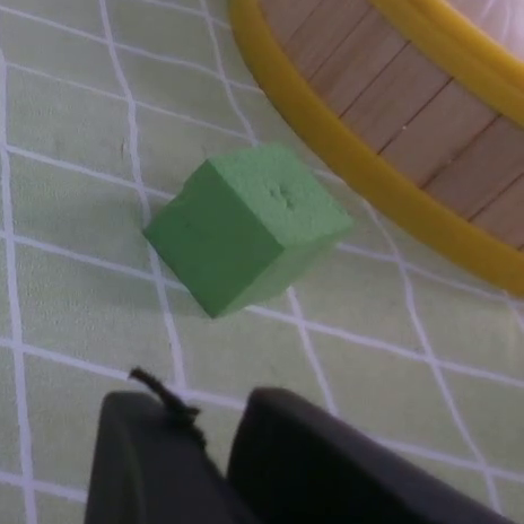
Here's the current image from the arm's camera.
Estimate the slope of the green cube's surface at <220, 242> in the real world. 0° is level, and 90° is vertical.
89 degrees
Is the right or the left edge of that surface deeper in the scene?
Left
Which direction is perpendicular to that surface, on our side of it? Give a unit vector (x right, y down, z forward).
[-0.56, 0.21, -0.80]
